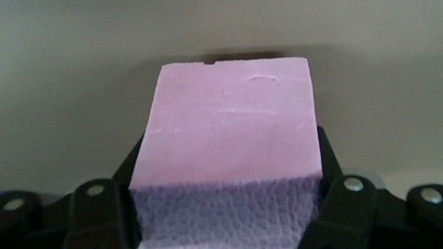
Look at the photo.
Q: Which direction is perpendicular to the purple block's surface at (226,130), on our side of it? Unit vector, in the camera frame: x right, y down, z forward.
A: [-0.08, -0.73, -0.67]
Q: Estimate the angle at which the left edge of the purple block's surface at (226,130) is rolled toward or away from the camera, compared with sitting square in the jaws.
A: Away by 1 degree.
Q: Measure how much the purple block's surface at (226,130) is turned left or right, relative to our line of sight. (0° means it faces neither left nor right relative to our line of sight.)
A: Left by 6 degrees.
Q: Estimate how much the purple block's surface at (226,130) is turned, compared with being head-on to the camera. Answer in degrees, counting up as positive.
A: 47
